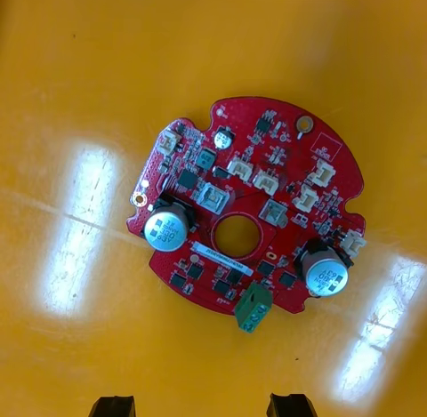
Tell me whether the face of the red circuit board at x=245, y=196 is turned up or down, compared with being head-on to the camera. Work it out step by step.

Normal (right, down, forward): [-0.05, 0.29, -0.96]
Result: Down

